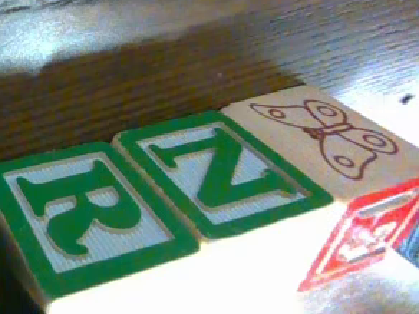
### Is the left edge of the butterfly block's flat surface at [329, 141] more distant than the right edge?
Nope.

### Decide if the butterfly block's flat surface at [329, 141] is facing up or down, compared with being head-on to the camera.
Up.

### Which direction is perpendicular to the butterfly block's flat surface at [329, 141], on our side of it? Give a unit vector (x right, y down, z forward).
x=0.29, y=-0.72, z=-0.63

